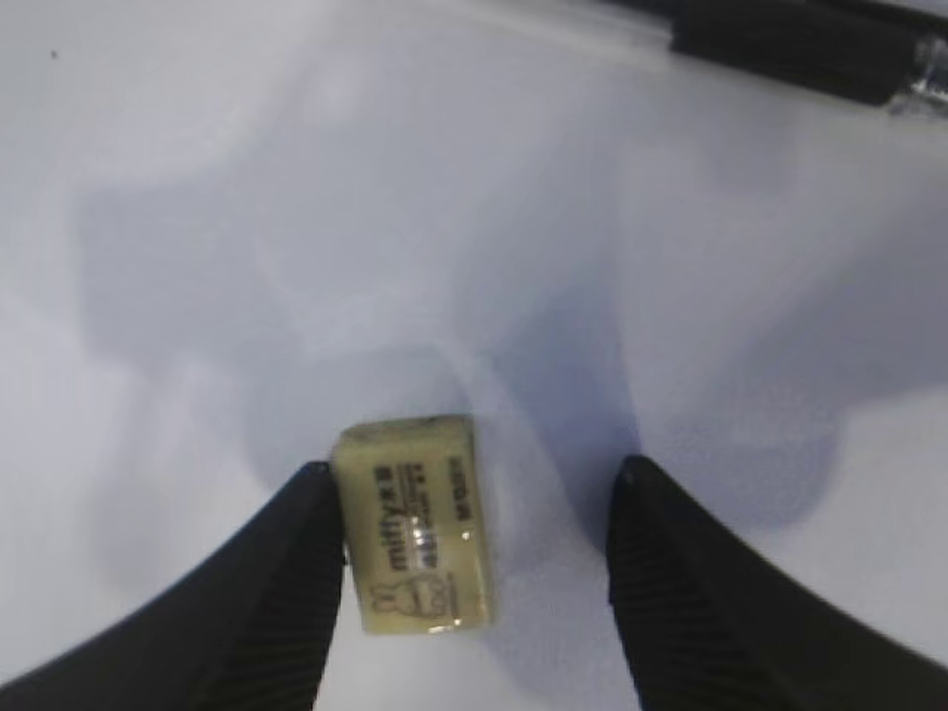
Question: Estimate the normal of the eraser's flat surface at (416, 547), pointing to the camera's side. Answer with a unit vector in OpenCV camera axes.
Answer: [-0.08, 0.25, -0.96]

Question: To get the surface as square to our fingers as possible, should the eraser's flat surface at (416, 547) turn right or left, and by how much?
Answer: Turn it right by 6 degrees

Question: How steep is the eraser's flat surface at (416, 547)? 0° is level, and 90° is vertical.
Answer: 2 degrees

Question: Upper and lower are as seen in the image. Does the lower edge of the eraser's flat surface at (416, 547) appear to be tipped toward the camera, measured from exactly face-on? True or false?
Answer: False

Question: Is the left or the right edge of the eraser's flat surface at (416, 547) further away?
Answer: The left edge

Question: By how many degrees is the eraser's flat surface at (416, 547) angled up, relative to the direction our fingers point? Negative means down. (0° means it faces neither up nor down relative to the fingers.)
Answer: 12

